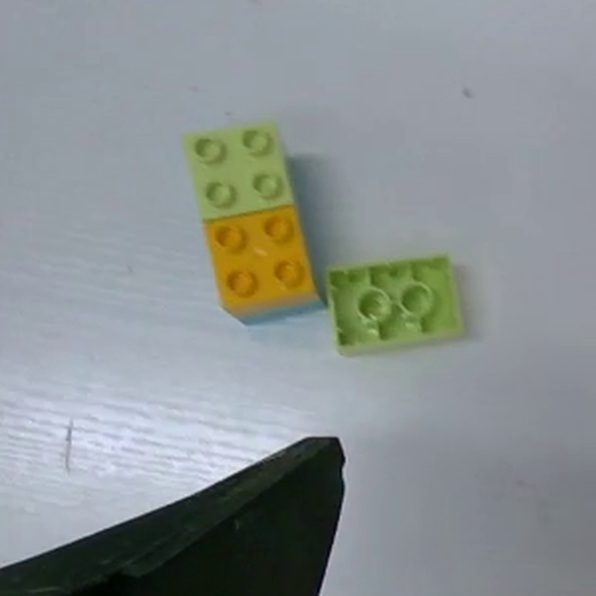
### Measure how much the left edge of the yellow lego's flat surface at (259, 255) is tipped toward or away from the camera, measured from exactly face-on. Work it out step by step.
Normal (right, down, forward): (-0.15, -0.18, -0.97)
Result: Away from the camera by 11 degrees.

